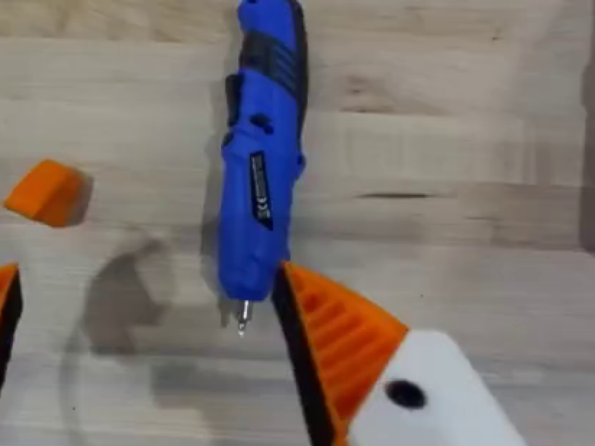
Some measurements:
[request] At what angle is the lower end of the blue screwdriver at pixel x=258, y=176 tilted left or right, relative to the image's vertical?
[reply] 6° left
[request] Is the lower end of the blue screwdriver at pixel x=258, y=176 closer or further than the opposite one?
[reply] closer
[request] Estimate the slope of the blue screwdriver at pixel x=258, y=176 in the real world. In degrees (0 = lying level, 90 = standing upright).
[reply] 3°
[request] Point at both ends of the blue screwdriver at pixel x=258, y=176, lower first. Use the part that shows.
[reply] x=242, y=335 and x=277, y=0
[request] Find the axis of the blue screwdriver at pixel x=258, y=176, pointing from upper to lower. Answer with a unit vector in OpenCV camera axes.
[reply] [-0.09, 0.98, -0.15]
